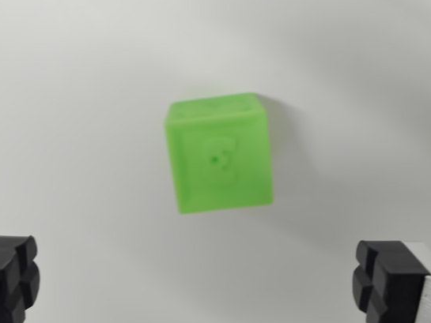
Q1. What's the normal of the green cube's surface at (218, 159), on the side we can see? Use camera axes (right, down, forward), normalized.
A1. [0.05, 0.32, -0.95]

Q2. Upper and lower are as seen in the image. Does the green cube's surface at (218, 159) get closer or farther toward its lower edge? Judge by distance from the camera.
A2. Farther

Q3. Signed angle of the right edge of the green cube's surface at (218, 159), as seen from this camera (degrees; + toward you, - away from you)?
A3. -3

